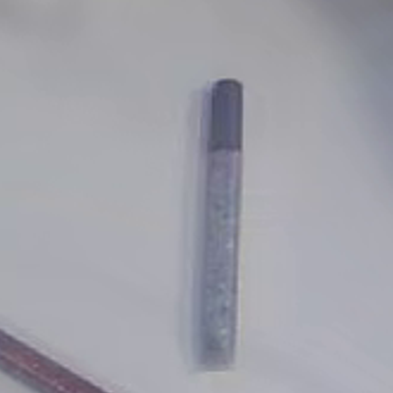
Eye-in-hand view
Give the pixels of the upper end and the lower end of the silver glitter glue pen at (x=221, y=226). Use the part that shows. (x=228, y=79) and (x=216, y=370)
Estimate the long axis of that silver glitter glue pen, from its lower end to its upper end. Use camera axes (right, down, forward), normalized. x=0.03, y=-0.95, z=0.30
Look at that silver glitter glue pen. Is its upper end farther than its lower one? yep
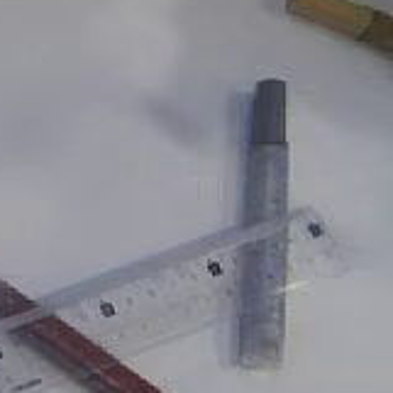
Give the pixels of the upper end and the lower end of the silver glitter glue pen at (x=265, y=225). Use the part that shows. (x=270, y=79) and (x=261, y=370)
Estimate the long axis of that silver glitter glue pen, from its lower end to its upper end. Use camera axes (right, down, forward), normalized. x=0.03, y=-0.86, z=0.51
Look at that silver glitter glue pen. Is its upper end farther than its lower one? yep
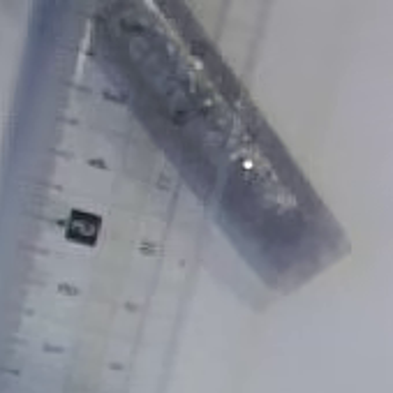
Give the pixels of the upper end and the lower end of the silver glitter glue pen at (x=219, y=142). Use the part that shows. (x=107, y=1) and (x=322, y=272)
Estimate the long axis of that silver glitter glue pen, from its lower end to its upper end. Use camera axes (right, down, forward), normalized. x=-0.64, y=-0.74, z=-0.22
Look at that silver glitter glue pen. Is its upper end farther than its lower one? nope
